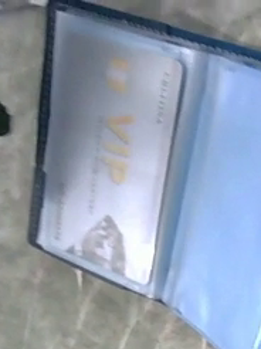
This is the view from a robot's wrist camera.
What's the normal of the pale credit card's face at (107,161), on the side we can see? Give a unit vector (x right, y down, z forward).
x=-0.64, y=0.06, z=-0.76
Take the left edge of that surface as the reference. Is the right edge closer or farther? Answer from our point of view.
Closer.
